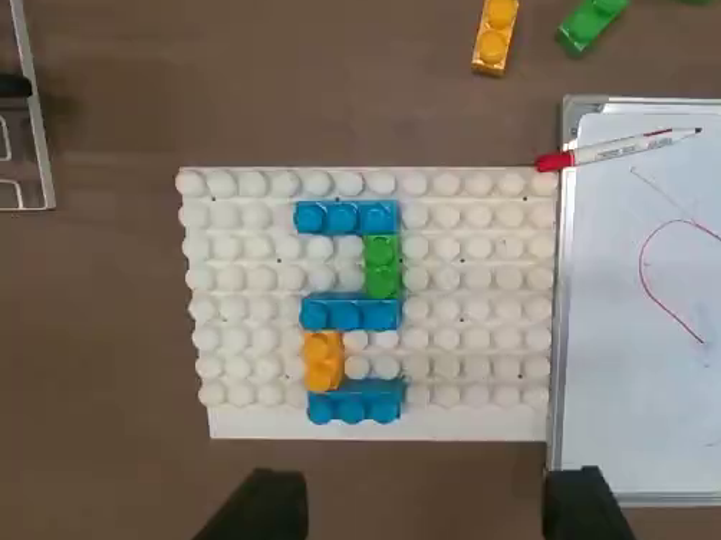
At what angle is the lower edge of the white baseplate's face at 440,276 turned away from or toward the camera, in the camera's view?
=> Away by 10 degrees.
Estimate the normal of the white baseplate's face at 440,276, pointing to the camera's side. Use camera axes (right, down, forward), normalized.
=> x=-0.19, y=0.16, z=-0.97
